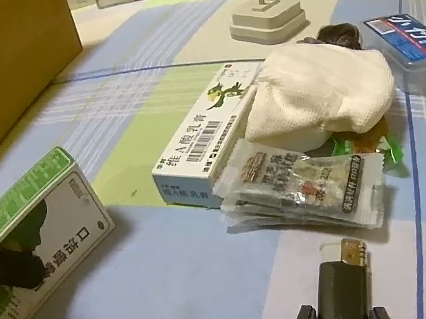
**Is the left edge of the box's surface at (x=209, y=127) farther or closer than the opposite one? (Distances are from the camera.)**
farther

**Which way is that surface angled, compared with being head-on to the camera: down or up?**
up

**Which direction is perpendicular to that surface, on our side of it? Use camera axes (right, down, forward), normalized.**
(-0.23, -0.73, -0.64)

